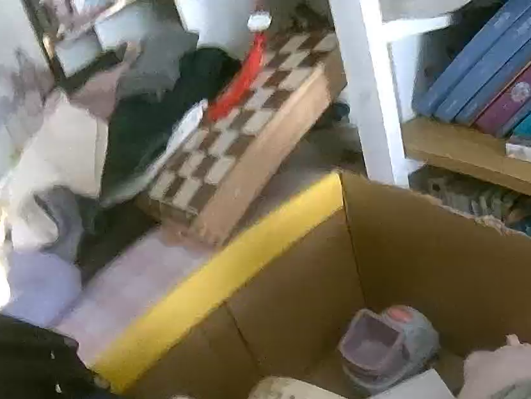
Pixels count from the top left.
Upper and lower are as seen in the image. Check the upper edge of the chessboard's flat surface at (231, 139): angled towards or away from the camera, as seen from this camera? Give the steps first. Normal (right, down, forward): (-0.59, -0.55, -0.59)
Result: Away
